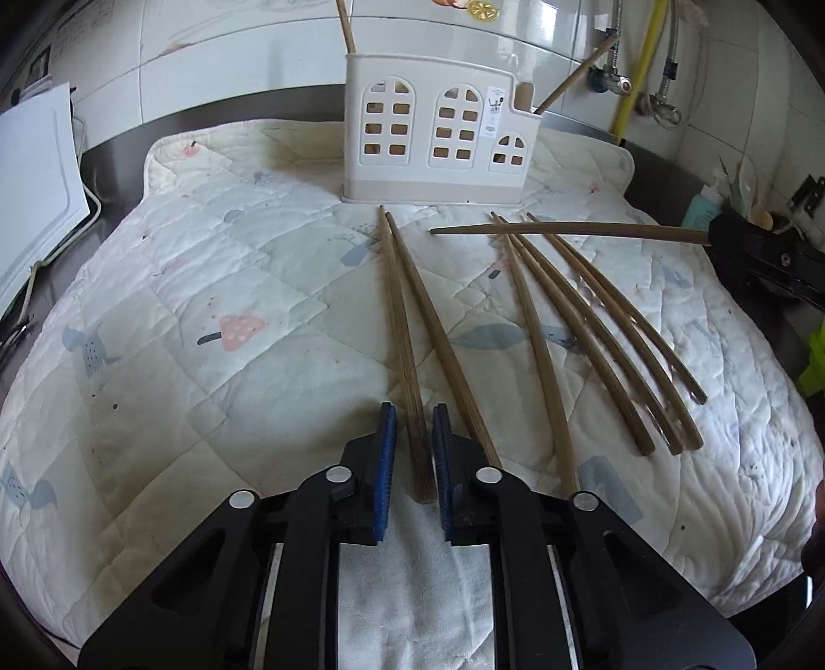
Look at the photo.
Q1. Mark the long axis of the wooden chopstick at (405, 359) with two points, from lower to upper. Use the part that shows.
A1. (429, 502) and (384, 215)

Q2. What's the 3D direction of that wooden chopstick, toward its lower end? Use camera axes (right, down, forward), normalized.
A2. (0.13, 0.71, -0.69)

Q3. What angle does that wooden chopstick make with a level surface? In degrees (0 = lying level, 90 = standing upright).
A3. 0 degrees

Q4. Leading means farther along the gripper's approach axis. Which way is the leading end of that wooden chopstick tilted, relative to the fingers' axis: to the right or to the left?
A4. To the left

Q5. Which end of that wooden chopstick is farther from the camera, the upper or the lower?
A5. The upper end

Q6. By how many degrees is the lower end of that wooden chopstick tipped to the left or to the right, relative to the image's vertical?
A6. To the right by 9 degrees

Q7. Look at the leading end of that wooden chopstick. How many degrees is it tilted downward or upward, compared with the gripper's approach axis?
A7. Upward by 30 degrees

